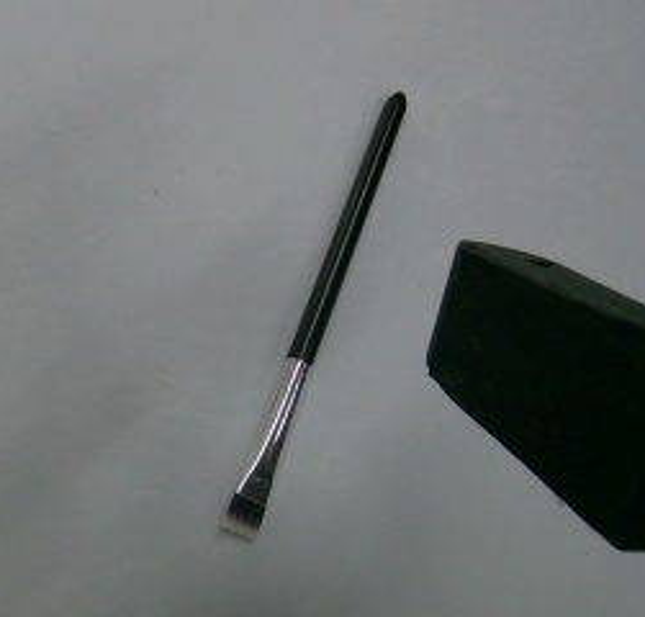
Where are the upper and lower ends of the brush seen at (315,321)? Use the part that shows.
(398,93) and (236,533)
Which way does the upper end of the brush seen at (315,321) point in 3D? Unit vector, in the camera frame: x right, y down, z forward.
x=0.30, y=-0.87, z=0.39
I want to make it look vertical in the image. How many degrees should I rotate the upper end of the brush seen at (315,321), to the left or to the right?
Turn it left by 20 degrees
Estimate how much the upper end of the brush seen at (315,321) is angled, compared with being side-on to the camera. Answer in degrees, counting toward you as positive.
-25
